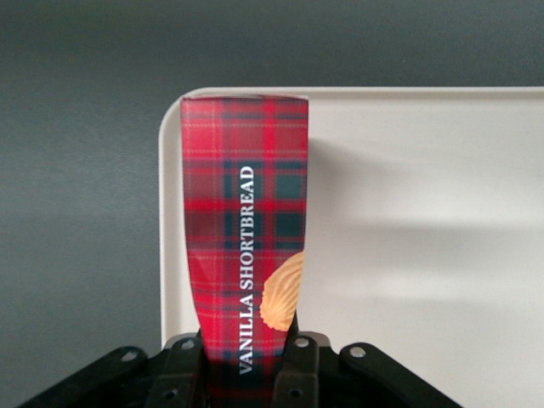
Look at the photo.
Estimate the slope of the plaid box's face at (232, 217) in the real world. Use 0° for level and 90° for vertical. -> 5 deg
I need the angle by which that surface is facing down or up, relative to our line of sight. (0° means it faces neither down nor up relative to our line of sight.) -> 8 deg down
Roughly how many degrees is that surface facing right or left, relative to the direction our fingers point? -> 1 deg right
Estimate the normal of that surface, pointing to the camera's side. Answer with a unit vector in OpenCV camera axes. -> (0.01, 0.10, -0.99)
